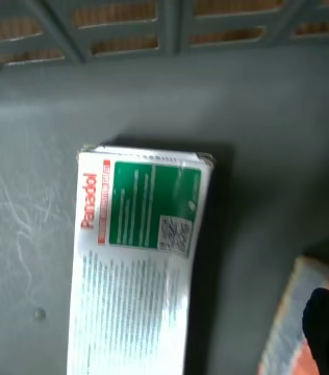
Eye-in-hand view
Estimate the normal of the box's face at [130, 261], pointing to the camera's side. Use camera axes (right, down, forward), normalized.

(-0.06, 0.12, -0.99)

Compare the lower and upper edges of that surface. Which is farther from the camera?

lower

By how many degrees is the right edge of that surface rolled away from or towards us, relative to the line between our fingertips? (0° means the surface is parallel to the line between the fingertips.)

towards by 8 deg

